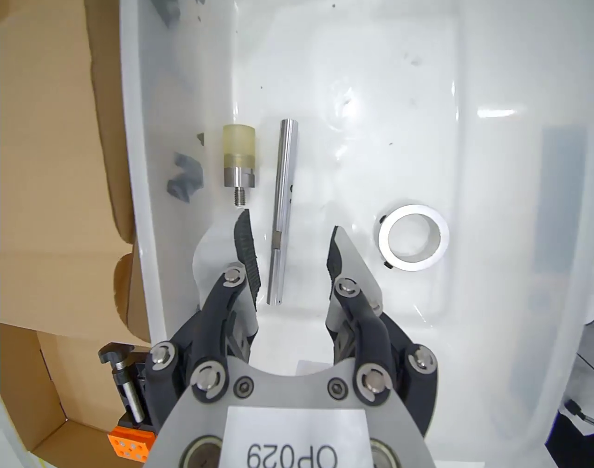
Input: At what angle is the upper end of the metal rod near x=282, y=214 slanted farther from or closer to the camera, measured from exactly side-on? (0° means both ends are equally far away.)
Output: closer to the camera by 6°
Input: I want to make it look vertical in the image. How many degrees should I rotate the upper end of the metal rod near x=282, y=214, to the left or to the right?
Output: turn it to the left by 5°
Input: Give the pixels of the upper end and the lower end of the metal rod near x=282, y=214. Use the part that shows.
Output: x=290, y=119 and x=274, y=305
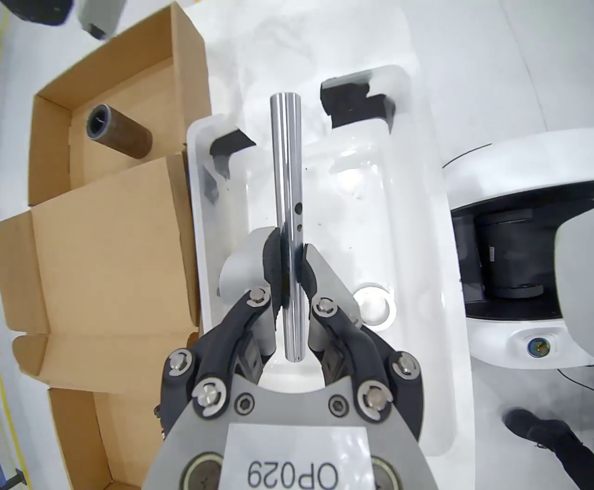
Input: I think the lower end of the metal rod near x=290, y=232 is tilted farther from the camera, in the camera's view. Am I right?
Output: yep
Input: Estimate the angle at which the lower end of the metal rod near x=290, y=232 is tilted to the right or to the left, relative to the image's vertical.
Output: to the right by 2°
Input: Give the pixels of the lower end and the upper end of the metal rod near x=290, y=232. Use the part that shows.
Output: x=294, y=361 and x=285, y=92
